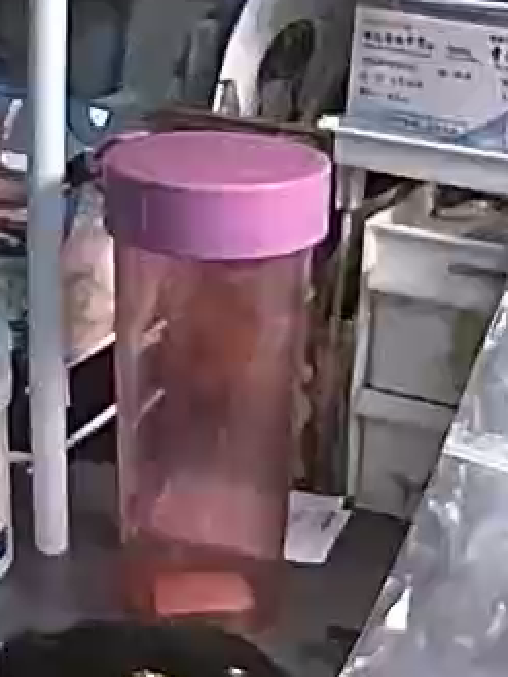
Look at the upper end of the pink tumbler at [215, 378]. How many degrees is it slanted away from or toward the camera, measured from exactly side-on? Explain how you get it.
Ends: upper [218, 129]; lower [213, 626]
Axis, lower to upper (right, down, forward): (0.02, -0.90, -0.44)
Result: 29 degrees toward the camera.
